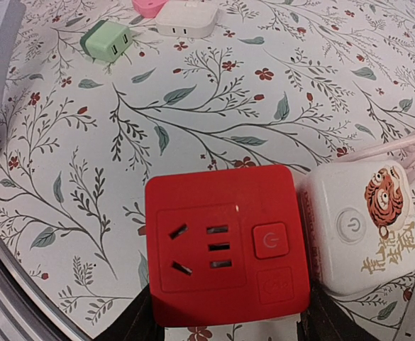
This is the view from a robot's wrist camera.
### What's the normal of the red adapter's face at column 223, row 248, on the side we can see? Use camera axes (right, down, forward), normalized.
(-0.07, -0.32, -0.94)

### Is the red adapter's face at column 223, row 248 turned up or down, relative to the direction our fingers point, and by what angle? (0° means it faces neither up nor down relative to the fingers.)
44° up

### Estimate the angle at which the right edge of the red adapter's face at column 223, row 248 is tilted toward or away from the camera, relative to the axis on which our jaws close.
2° away

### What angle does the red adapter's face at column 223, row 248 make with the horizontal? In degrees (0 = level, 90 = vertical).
1°

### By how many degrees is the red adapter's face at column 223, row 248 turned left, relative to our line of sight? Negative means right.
0

